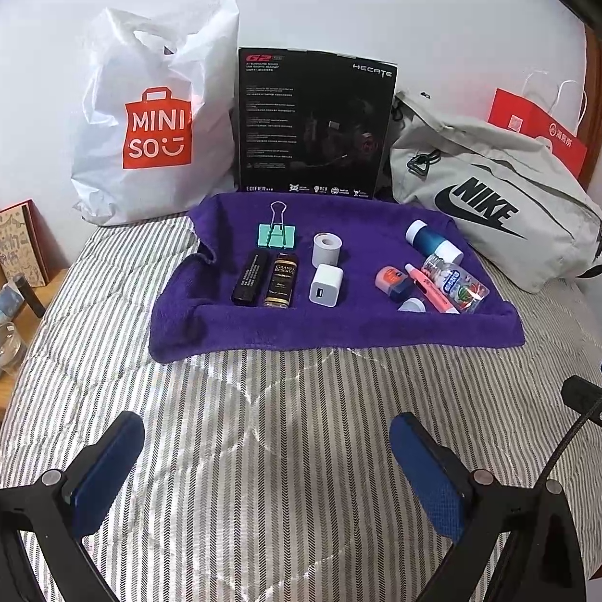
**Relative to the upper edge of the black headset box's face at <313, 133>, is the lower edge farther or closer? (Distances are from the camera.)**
farther

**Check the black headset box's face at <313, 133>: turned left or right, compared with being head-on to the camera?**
right

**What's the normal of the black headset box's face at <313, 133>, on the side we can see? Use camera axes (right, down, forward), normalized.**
x=0.09, y=0.72, z=-0.69

